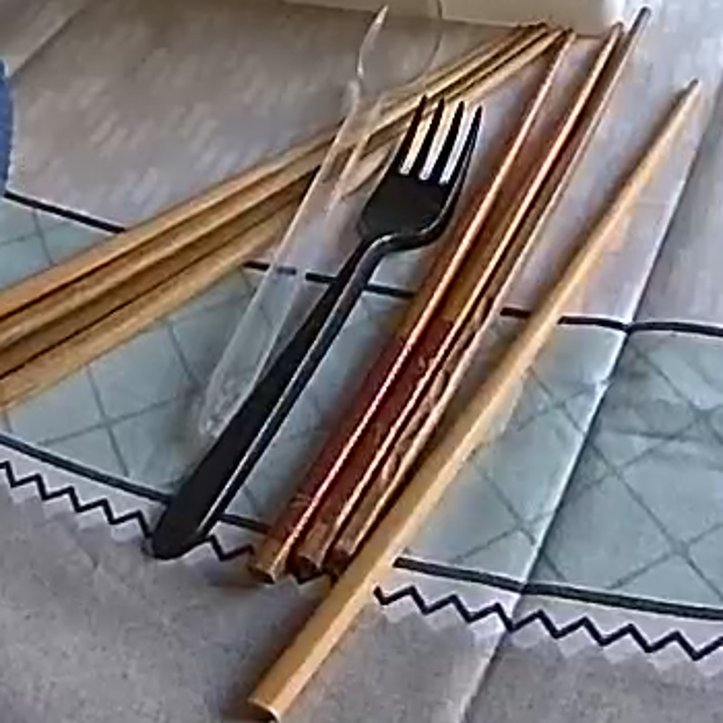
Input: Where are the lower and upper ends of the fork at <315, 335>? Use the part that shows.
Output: <155, 557> and <471, 105>
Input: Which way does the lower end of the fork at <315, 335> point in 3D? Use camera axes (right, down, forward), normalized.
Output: [-0.47, 0.74, -0.48]
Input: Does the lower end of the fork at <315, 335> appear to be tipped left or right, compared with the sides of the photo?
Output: Left
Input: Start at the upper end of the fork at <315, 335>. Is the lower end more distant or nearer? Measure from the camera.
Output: Nearer
